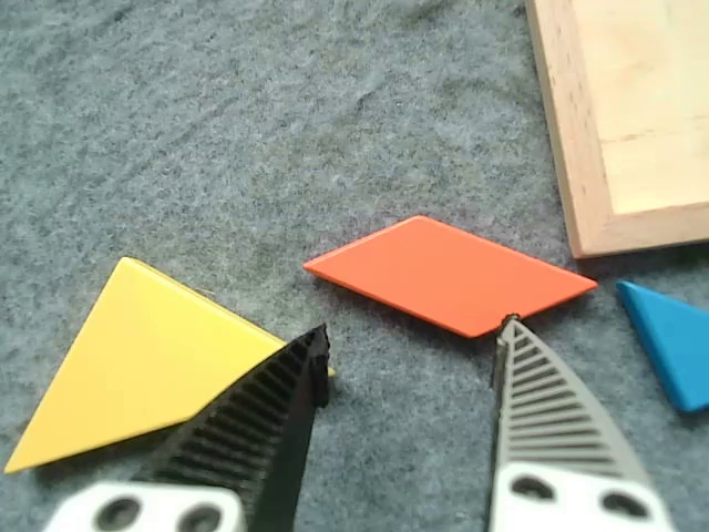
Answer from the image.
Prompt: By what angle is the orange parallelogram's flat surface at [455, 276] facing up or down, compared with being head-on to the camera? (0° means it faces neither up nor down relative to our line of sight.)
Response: 3° up

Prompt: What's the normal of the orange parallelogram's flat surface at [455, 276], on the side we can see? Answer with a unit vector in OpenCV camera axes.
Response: x=-0.12, y=-0.08, z=-0.99

